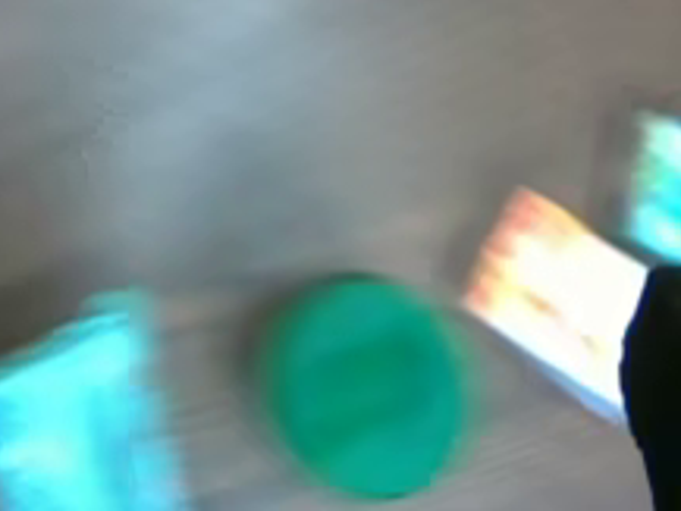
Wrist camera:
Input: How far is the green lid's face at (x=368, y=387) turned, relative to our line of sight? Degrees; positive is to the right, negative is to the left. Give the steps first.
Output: Normal (right, down, forward): (0.26, 0.02, -0.97)
Result: 16
